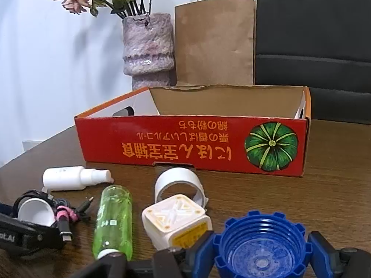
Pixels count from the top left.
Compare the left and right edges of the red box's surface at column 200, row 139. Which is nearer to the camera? right
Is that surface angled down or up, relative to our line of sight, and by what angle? 25° down
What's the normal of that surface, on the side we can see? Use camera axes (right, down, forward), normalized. (-0.38, 0.40, -0.84)
